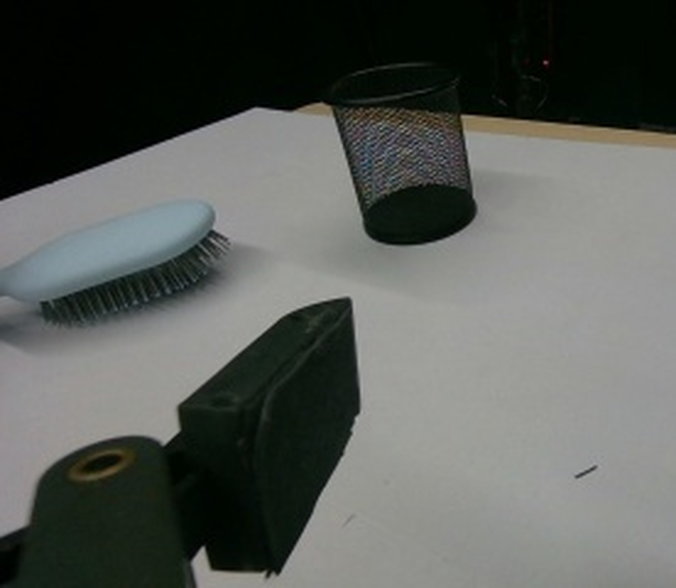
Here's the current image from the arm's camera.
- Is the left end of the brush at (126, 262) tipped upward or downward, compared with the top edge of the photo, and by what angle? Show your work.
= Ends: left (11, 306); right (220, 225)
Result: 21 degrees downward
